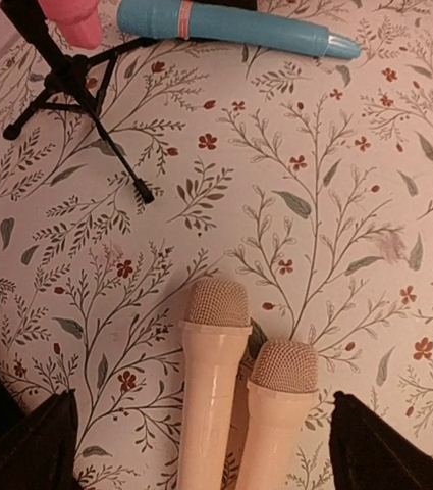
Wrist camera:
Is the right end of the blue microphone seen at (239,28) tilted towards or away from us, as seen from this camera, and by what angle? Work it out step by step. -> Ends: right (360,50); left (117,22)
Axis, left to right (right, down, forward): [0.99, 0.11, 0.02]
Result: away from us by 2 degrees
